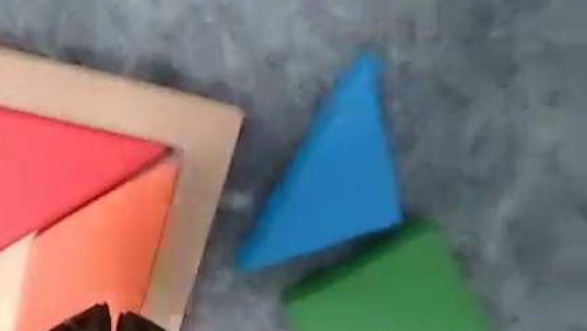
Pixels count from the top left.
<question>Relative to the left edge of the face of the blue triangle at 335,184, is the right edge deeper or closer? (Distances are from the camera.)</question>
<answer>Deeper</answer>
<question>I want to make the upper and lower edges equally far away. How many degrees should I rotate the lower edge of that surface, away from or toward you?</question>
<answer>Turn it 19 deg toward me</answer>
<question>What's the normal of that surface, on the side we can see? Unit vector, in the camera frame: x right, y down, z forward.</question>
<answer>x=0.19, y=0.28, z=-0.94</answer>
